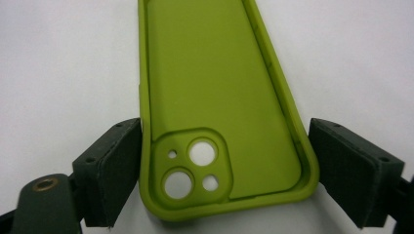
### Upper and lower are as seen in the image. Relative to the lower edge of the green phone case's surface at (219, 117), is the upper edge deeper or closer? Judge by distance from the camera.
Deeper

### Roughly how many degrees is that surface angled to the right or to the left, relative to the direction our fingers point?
0°

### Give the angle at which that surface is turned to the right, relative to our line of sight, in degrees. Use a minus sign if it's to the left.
4

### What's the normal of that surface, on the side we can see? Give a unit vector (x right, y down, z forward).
[0.01, -0.42, -0.91]

